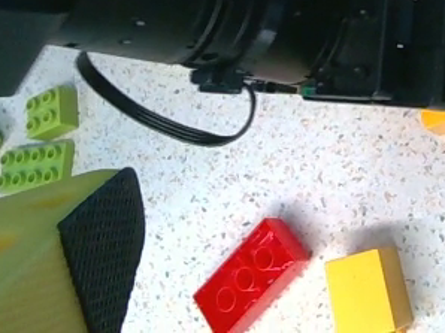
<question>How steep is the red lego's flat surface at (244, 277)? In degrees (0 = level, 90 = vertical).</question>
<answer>6 degrees.</answer>
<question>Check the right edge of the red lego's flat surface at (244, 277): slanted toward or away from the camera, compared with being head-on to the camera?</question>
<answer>Toward.</answer>
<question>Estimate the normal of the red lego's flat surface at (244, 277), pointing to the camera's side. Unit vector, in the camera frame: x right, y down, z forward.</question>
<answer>[-0.58, -0.20, -0.79]</answer>
